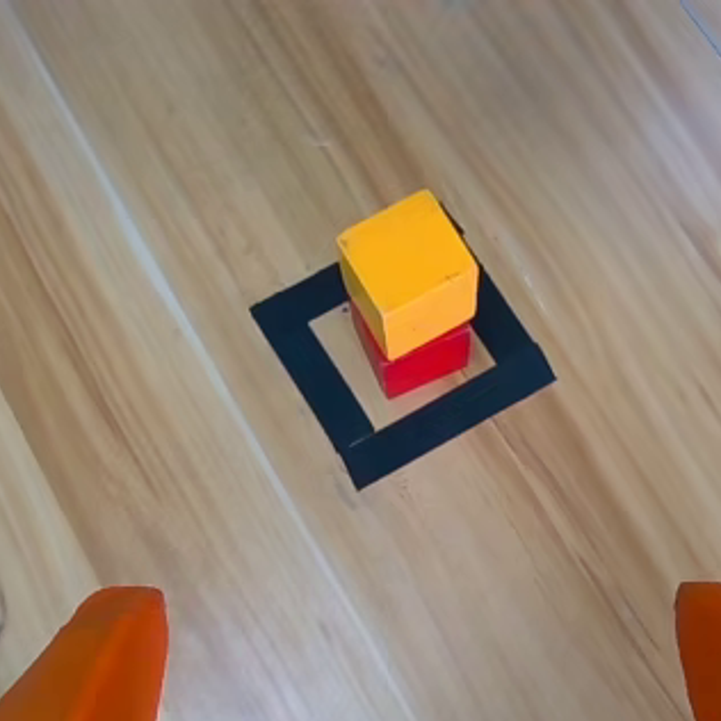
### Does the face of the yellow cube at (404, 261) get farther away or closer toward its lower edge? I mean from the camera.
Closer.

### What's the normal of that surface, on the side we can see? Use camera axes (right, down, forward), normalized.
x=-0.13, y=-0.40, z=-0.91

